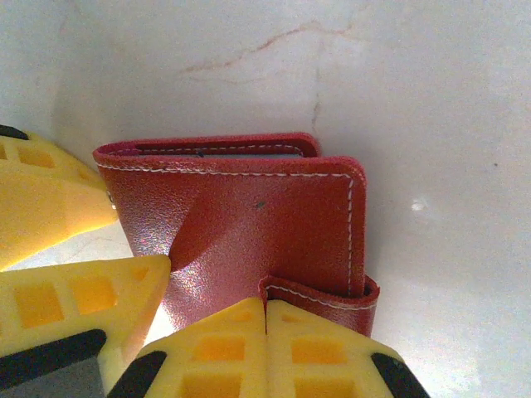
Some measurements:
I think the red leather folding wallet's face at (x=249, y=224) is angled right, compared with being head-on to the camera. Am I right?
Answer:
no
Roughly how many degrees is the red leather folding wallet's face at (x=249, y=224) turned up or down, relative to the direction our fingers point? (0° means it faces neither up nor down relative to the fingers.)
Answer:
down by 3°
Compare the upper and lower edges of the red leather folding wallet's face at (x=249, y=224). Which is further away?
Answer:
lower
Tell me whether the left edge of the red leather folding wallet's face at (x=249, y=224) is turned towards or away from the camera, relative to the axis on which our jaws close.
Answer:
away
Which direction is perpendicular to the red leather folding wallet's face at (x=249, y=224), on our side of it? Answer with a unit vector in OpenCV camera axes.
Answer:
[-0.33, 0.46, -0.82]
